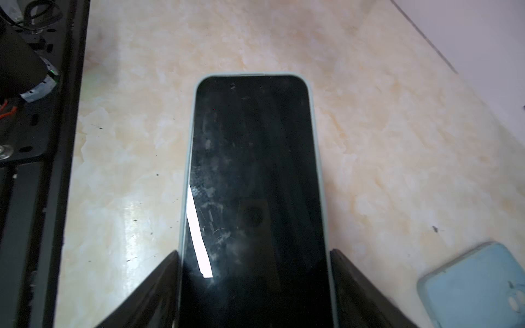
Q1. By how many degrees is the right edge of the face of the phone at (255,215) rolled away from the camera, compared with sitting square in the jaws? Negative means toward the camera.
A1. 2

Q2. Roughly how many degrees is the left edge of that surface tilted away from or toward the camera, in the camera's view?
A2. Toward by 1°

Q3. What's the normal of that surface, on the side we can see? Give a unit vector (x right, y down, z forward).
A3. [0.06, -0.31, -0.95]

